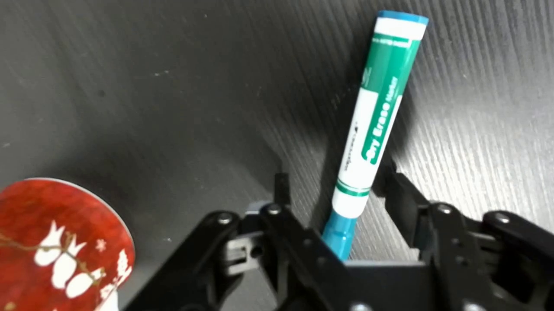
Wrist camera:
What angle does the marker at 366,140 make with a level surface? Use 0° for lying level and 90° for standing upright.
2 deg

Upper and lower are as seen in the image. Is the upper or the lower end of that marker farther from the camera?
the lower end

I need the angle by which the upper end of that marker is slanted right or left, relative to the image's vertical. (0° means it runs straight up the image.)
right by 17 deg

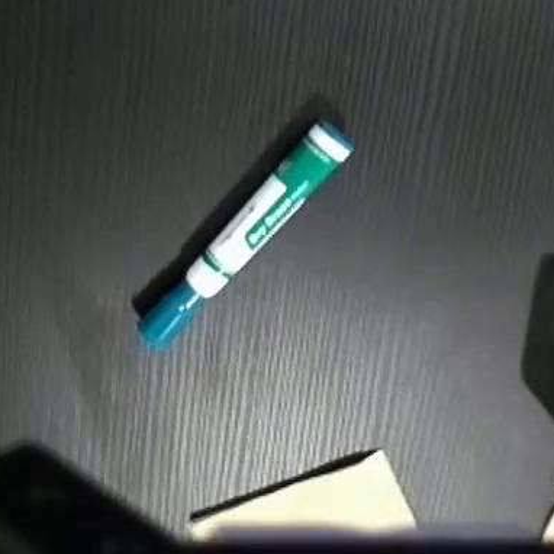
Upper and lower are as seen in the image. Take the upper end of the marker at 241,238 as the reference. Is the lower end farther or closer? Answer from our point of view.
farther

